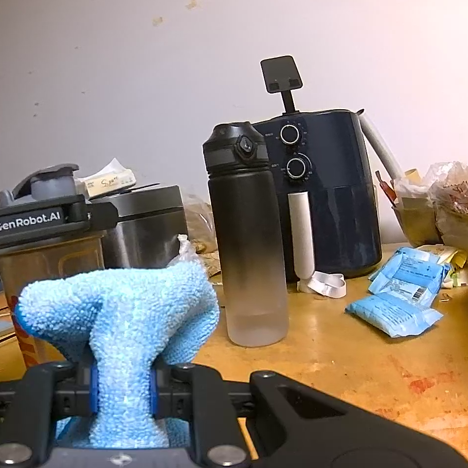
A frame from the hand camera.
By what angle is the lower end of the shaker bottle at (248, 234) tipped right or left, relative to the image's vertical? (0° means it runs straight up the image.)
8° right.

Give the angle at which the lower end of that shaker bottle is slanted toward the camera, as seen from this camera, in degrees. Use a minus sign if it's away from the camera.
-10

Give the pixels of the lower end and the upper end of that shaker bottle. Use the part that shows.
(258, 346) and (228, 123)

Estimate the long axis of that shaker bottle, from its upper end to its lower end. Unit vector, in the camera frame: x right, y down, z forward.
x=0.14, y=0.98, z=0.16

